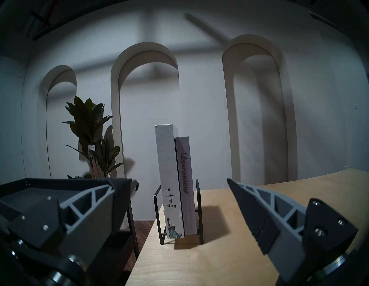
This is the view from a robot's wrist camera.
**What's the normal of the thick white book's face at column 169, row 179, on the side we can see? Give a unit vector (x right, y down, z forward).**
[0.01, 0.03, -1.00]

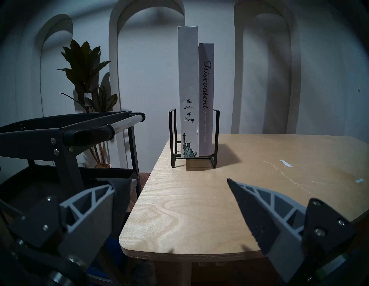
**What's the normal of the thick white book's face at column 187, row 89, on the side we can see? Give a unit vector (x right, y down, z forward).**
[0.03, 0.28, -0.96]

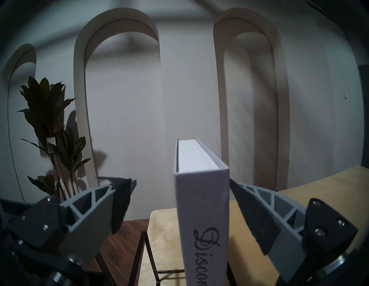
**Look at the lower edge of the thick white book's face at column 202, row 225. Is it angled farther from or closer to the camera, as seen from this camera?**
Farther.

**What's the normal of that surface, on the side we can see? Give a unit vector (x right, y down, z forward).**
[-0.08, 0.15, -0.99]

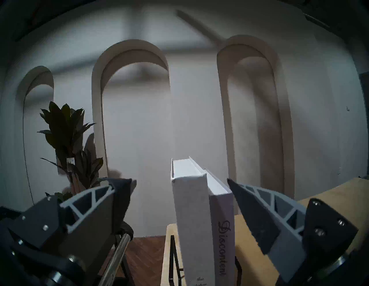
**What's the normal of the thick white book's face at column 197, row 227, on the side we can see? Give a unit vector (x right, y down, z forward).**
[0.12, 0.03, -0.99]

